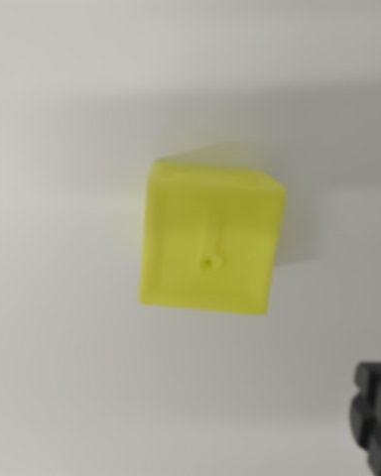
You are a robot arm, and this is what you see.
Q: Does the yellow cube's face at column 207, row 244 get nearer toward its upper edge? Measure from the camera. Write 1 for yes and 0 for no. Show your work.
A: Normal (right, down, forward): [0.10, 0.24, -0.97]
Result: 1
